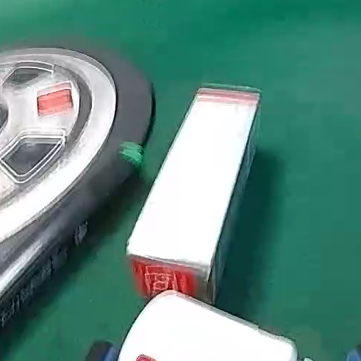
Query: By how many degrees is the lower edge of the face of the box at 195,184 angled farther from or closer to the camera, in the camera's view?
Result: 47 degrees closer.
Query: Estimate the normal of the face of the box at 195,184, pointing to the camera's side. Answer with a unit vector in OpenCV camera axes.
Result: x=-0.11, y=-0.73, z=-0.67
